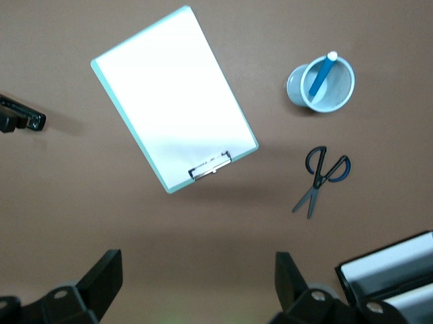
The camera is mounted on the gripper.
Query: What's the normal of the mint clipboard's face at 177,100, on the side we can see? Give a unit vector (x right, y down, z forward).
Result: x=-0.01, y=0.22, z=-0.98
